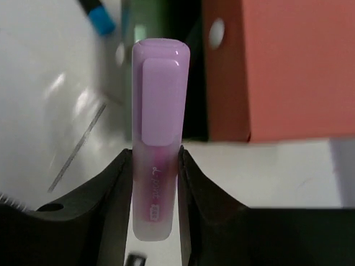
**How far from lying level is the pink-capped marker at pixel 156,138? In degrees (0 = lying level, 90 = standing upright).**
35°

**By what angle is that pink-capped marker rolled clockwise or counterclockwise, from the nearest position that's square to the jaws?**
clockwise by 4°

